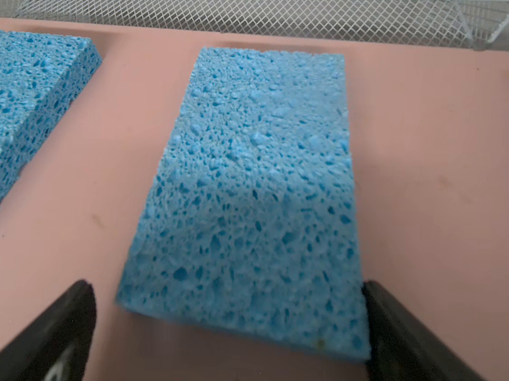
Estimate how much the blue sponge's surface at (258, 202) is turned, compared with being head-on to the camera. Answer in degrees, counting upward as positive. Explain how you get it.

Normal (right, down, forward): x=0.00, y=-0.46, z=-0.89
Result: 26

